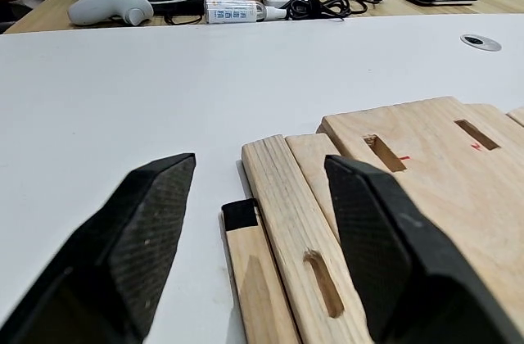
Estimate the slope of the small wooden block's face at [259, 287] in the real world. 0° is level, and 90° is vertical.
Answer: 7°
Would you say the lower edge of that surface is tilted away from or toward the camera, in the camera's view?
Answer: toward
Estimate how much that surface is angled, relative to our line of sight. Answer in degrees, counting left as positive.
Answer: 6
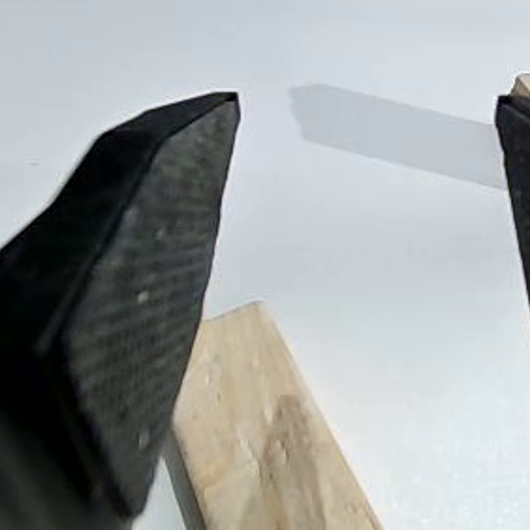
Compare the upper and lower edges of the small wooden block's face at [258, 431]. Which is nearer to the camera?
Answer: lower
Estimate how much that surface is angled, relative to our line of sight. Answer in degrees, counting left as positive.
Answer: 7
